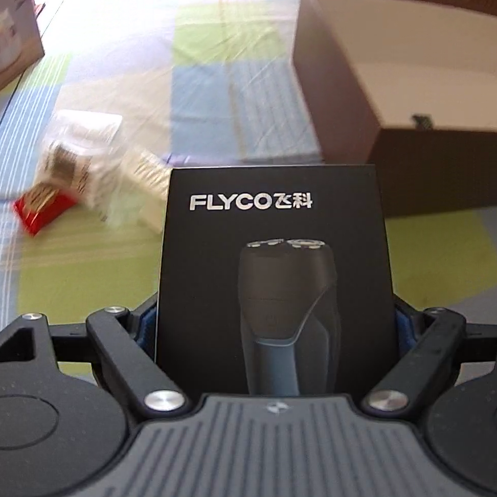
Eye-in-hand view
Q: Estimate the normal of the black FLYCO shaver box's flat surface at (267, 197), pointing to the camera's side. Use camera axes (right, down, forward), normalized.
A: (-0.06, -0.31, -0.95)
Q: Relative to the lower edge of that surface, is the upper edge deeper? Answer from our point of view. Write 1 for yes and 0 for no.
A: 1
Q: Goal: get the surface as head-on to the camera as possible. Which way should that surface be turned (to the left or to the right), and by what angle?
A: Turn it 1° right
